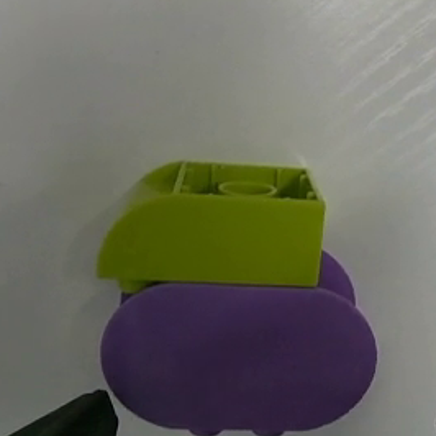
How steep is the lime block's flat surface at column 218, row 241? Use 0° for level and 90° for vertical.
4 degrees
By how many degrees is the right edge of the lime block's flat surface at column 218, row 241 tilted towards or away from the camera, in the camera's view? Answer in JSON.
{"direction": "towards", "degrees": 3}
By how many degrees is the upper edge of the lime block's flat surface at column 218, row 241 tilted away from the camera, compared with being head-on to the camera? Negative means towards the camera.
-15
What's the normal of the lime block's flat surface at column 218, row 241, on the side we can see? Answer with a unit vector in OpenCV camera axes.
(-0.05, 0.22, -0.97)
